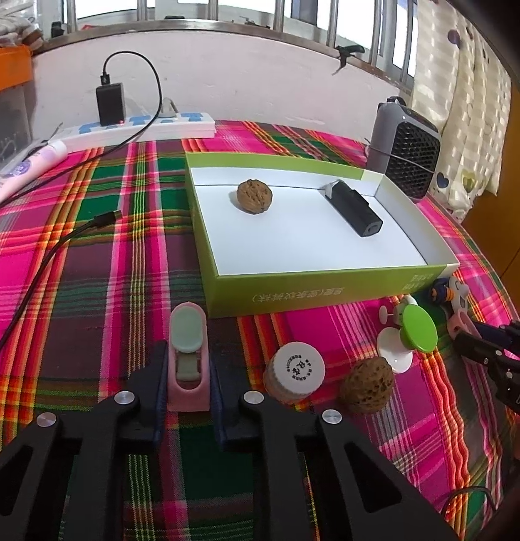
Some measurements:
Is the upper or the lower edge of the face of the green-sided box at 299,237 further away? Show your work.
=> Normal (right, down, forward): [0.23, -0.65, -0.72]
Result: the upper edge
